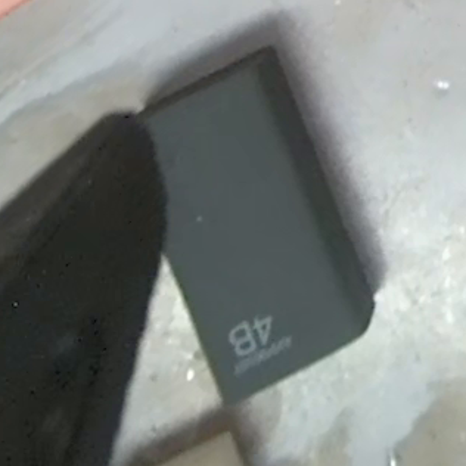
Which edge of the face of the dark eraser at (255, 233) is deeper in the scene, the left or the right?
The left edge.
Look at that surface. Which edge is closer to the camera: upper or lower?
The upper edge.
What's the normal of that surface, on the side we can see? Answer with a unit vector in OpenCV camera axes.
[-0.29, 0.42, -0.86]
